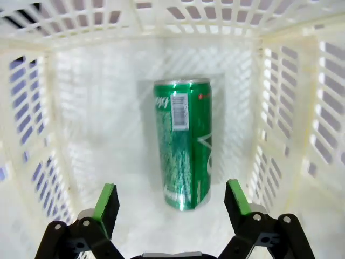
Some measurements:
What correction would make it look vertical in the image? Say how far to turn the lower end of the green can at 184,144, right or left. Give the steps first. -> Ends: lower 186,210; upper 181,79
Result: turn it left by 3 deg
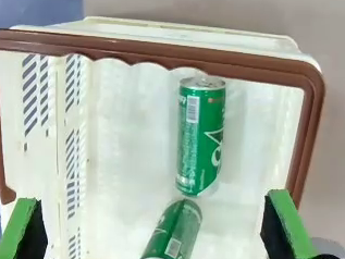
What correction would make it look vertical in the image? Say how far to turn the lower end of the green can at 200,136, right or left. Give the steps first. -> Ends: lower 195,196; upper 205,76
Result: turn it right by 5 deg
